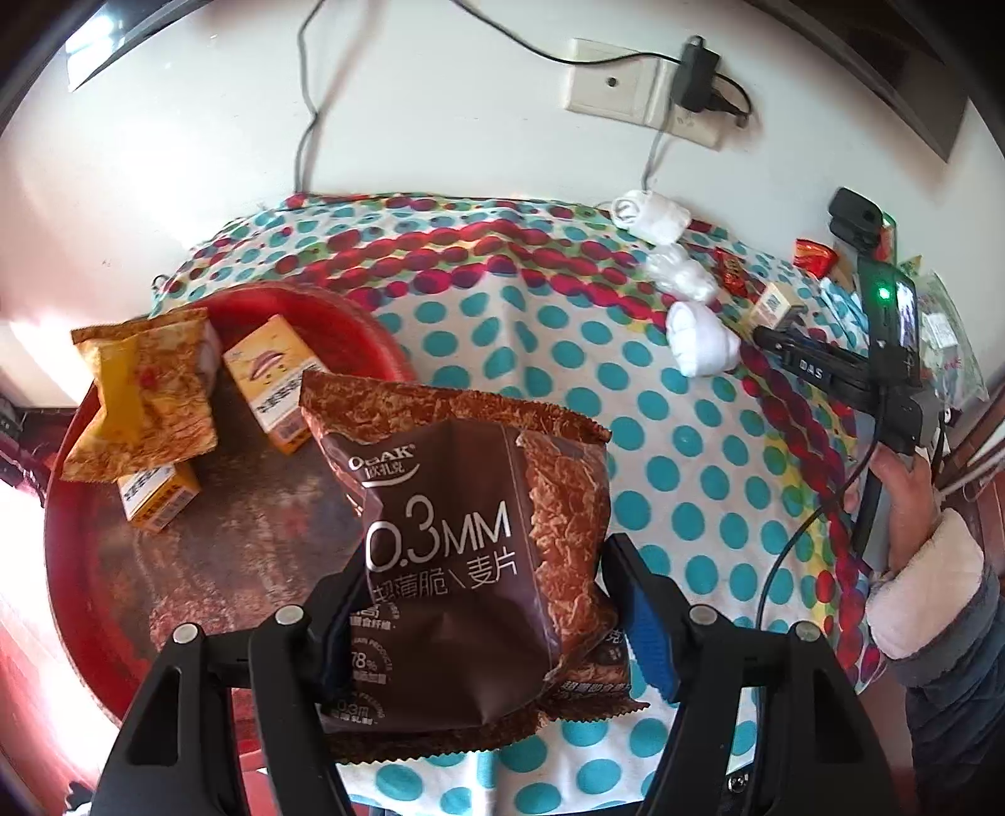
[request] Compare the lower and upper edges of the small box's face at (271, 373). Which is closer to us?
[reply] the lower edge
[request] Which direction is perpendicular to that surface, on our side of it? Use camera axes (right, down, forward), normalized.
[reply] x=0.07, y=-0.53, z=-0.84
